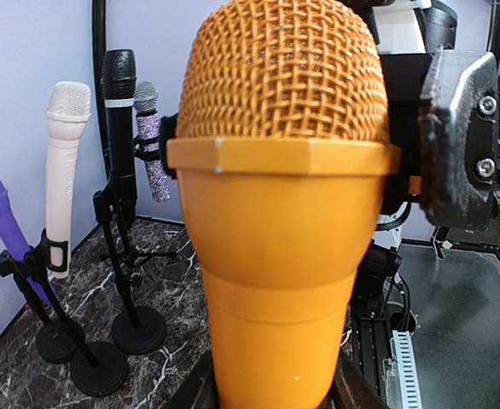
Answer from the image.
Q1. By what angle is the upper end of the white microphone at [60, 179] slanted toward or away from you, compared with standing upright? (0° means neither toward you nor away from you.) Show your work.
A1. Ends: upper [73, 81]; lower [61, 278]
Axis, lower to upper (right, down, forward): (0.32, -0.87, -0.38)
Up: (0.03, -0.86, -0.51)
Result: toward by 6°

